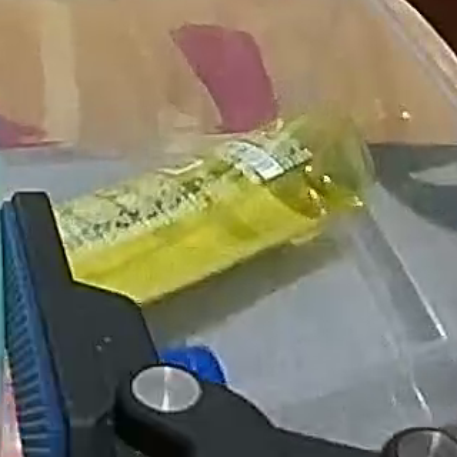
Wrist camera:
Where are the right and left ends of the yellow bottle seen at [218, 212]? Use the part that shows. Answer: [364, 150] and [70, 268]
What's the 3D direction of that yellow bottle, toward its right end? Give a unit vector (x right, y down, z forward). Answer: [0.74, -0.30, 0.60]
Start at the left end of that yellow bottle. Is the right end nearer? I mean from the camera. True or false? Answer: false
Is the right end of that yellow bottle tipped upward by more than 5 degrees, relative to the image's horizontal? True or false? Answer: true
